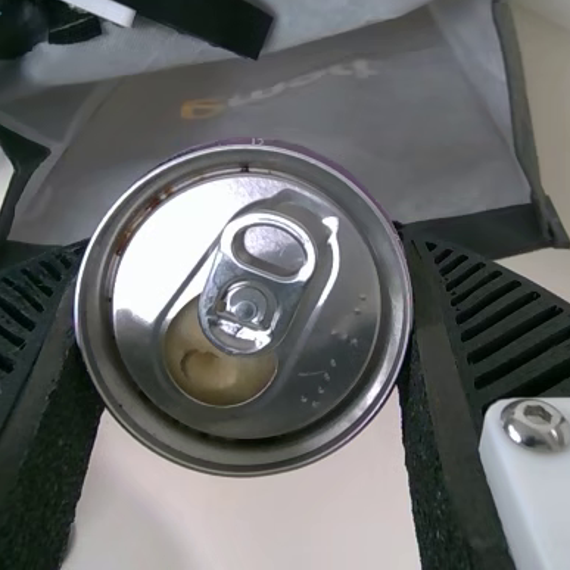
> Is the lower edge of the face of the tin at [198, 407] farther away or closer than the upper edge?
Farther away.
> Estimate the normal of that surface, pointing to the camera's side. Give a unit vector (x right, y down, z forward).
x=-0.01, y=0.08, z=-1.00
